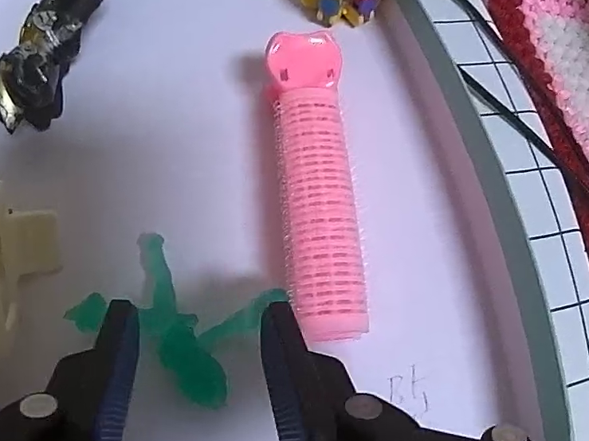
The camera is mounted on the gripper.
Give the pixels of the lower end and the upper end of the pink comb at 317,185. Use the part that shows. 330,341 and 296,30
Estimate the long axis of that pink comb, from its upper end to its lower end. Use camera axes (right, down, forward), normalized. x=0.07, y=0.93, z=-0.35
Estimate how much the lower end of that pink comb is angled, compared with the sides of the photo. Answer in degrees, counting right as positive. 6
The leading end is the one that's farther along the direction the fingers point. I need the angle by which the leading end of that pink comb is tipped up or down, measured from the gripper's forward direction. Up by 50 degrees.
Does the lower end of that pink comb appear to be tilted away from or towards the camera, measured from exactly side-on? Towards.
